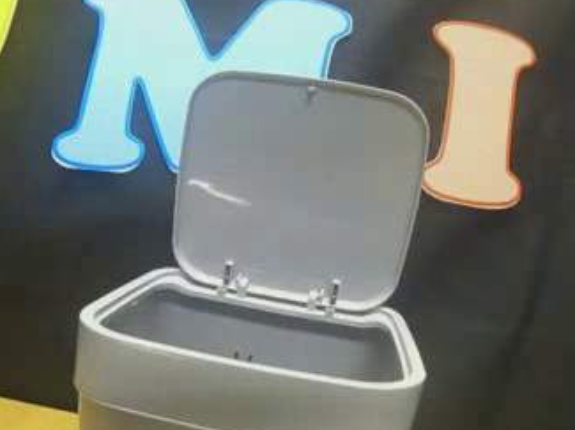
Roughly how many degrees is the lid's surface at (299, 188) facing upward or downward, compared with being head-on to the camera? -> 6° downward
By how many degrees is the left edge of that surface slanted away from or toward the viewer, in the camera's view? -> 3° away from the viewer
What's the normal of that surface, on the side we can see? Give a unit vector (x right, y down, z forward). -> [-0.07, 0.15, -0.99]
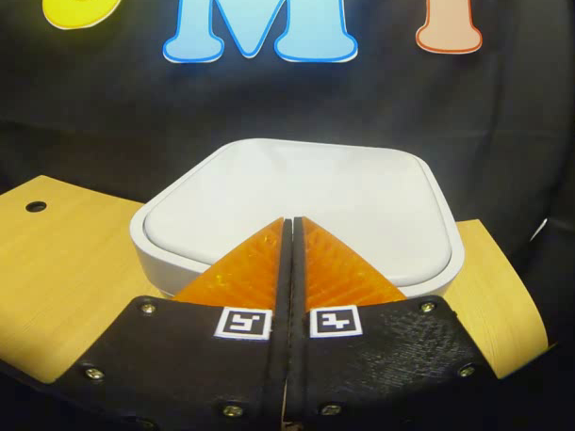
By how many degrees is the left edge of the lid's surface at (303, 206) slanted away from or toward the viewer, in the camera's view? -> 7° toward the viewer
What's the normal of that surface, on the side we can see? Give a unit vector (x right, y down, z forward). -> [0.04, -0.80, -0.60]
